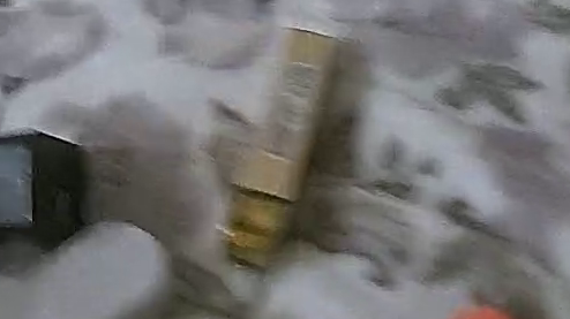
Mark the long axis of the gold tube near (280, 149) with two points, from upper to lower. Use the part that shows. (317, 30) and (239, 266)
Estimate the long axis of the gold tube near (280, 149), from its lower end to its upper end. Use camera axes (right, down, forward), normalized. x=0.27, y=-0.82, z=0.51
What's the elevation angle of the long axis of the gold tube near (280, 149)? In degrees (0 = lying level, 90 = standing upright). 0 degrees
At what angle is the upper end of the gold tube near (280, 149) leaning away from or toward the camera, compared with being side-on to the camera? 32 degrees away
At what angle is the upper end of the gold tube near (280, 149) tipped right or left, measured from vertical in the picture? 18 degrees right
